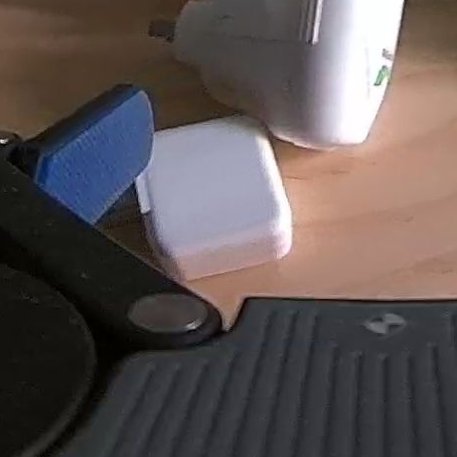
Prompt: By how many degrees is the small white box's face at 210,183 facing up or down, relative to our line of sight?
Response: 22° up

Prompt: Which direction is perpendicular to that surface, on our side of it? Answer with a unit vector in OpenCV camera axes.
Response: (-0.07, -0.31, -0.95)

